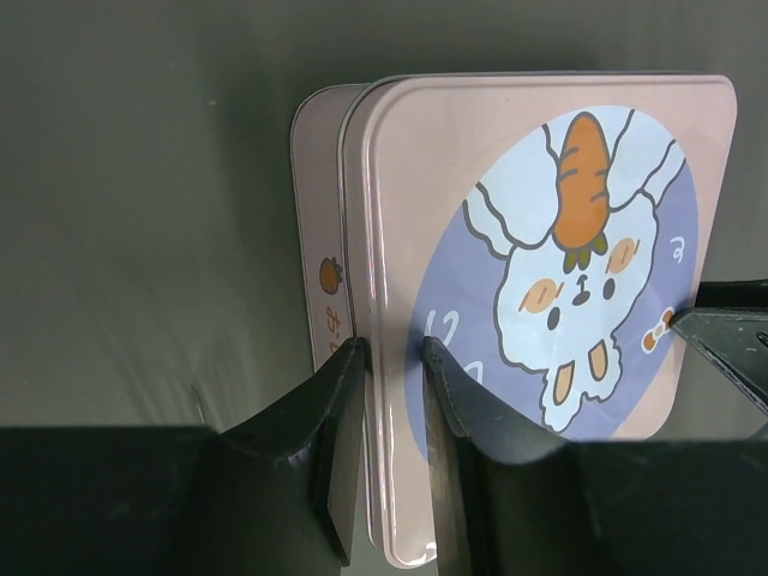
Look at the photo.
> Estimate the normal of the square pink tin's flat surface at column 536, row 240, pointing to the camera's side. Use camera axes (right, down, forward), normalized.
[0.47, 0.31, -0.83]
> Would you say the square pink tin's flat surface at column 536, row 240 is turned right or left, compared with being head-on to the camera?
right
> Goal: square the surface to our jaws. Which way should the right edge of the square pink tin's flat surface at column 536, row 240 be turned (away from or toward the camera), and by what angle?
turn it toward the camera by 30 degrees
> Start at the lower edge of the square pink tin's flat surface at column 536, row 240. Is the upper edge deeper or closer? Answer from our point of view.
closer
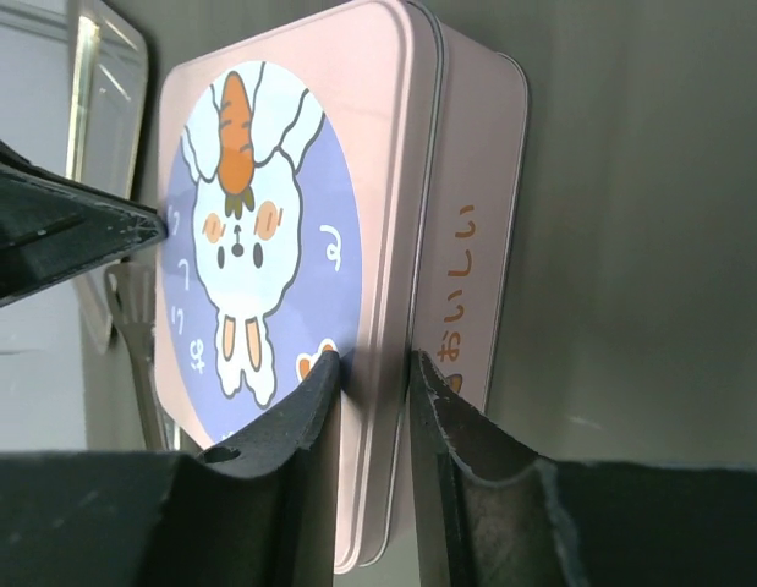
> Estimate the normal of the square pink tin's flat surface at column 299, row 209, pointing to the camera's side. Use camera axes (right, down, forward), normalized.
[-0.73, 0.04, -0.68]
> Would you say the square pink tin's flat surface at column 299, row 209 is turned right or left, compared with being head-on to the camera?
left
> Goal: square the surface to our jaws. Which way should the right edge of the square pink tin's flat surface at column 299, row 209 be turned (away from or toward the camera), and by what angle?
turn it away from the camera by 46 degrees
